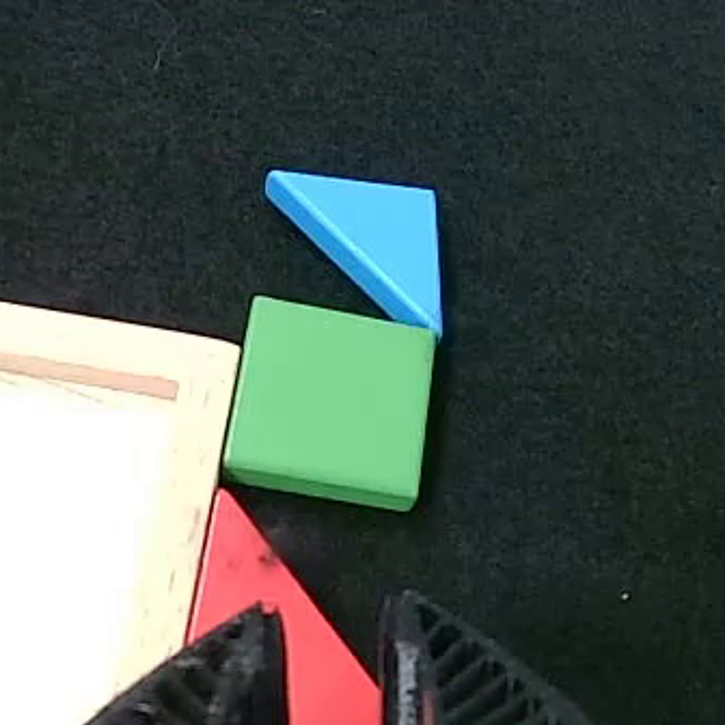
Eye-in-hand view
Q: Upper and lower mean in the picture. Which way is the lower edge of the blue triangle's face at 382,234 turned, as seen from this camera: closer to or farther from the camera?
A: closer
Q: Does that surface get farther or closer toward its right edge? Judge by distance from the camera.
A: farther
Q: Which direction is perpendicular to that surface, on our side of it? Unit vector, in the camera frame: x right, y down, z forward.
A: (0.17, -0.45, -0.88)
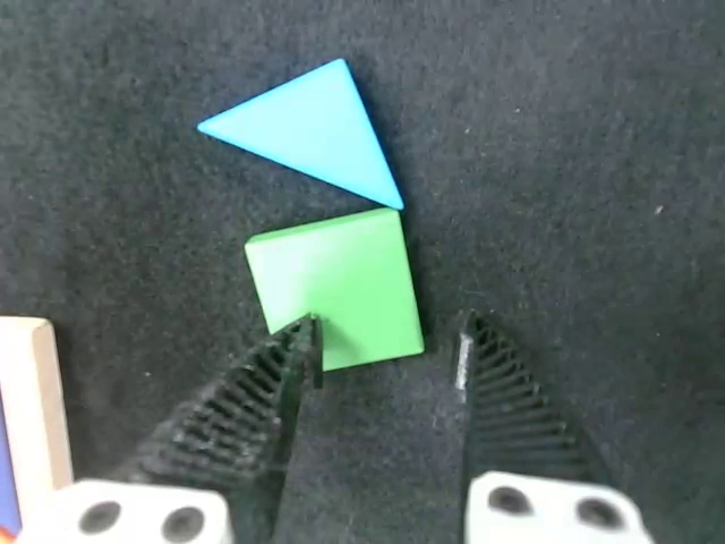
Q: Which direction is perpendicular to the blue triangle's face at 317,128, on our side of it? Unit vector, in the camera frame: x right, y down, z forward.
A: (0.05, 0.30, -0.95)
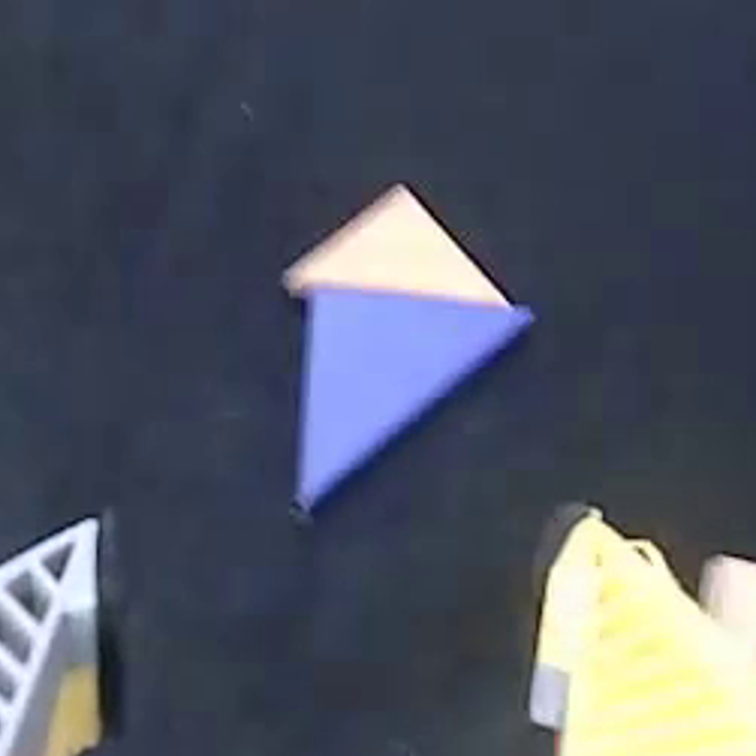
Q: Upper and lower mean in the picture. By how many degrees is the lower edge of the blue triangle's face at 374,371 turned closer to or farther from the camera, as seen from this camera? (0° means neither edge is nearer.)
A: 18° closer
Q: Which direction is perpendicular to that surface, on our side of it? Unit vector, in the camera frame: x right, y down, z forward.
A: (0.18, -0.30, -0.93)
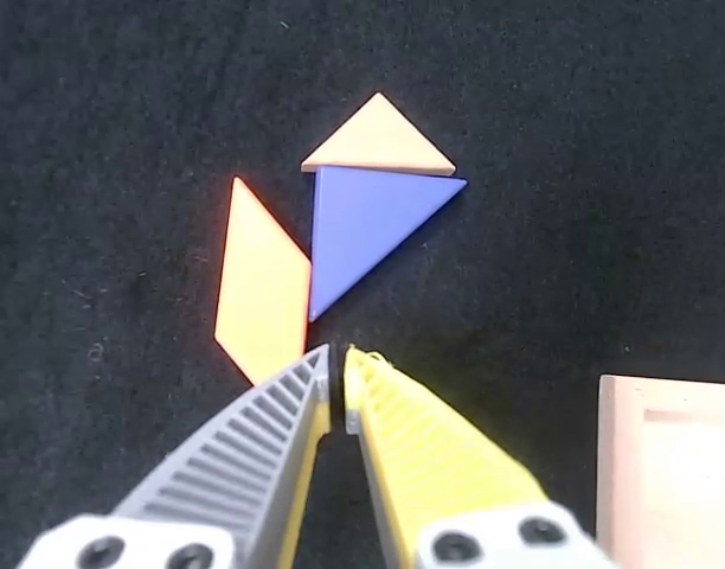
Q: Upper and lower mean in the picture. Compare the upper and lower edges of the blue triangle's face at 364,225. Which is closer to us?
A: lower
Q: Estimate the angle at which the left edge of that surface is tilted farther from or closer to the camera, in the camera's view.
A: 9° closer
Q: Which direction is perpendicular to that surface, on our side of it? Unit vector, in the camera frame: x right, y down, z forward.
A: (0.15, -0.14, -0.98)
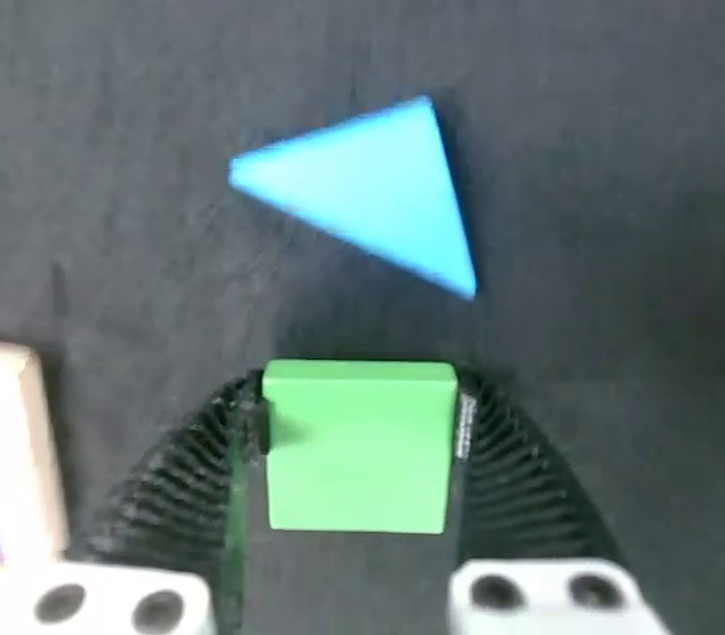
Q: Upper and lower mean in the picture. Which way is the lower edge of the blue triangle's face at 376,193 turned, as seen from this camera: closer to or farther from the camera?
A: farther
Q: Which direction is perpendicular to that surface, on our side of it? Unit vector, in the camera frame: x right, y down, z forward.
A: (0.02, 0.47, -0.88)
